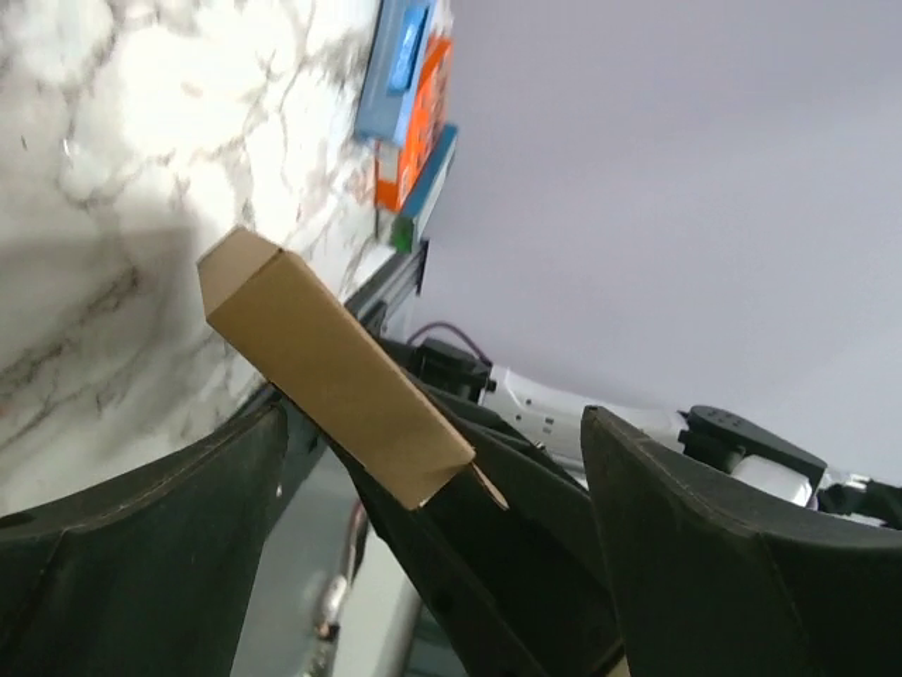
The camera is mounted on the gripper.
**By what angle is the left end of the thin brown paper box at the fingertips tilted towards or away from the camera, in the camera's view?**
22 degrees towards

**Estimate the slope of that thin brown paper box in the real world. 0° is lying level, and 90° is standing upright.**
44 degrees

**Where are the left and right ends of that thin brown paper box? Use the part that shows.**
[209, 249] and [450, 484]

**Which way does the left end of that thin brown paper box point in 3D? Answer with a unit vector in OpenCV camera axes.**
[-0.58, -0.68, -0.44]

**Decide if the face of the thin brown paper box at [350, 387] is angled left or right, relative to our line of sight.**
right

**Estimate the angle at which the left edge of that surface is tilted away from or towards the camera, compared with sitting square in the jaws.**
20 degrees towards

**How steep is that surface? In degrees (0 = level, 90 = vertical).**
62 degrees

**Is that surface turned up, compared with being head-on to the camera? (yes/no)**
no

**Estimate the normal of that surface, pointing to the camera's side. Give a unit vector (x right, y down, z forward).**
[0.33, 0.30, -0.90]

